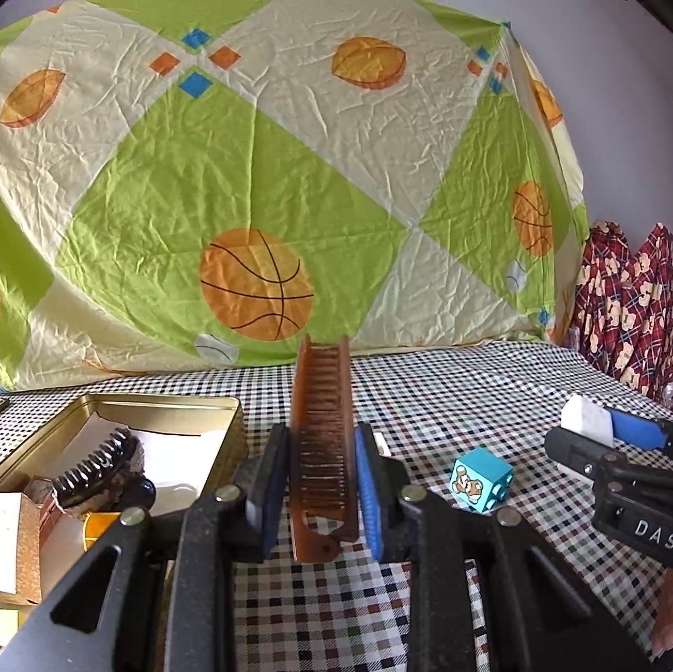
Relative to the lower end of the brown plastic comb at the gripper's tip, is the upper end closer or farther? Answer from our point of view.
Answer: Farther.
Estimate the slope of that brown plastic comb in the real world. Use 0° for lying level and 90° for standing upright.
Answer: 36°.
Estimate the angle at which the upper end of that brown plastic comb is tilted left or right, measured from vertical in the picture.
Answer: 0°.
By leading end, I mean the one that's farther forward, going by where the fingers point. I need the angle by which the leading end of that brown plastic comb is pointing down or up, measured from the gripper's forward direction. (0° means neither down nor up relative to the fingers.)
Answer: 41° up.
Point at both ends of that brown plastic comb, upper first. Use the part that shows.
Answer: (322, 336) and (323, 562)
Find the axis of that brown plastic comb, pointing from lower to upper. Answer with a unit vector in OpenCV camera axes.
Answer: (-0.03, -0.80, 0.60)
